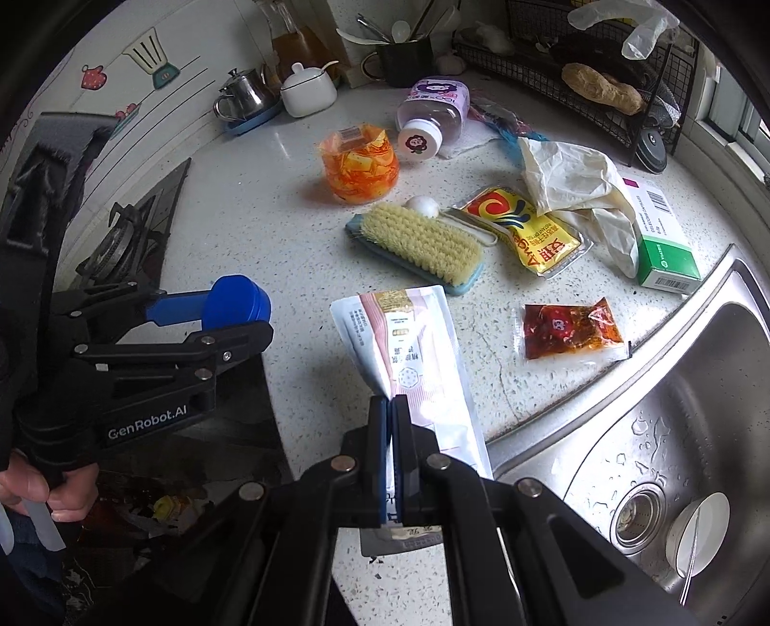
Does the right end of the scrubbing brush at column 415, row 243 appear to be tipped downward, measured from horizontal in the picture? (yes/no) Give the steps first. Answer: Ends: right column 478, row 275; left column 350, row 214
Result: Yes
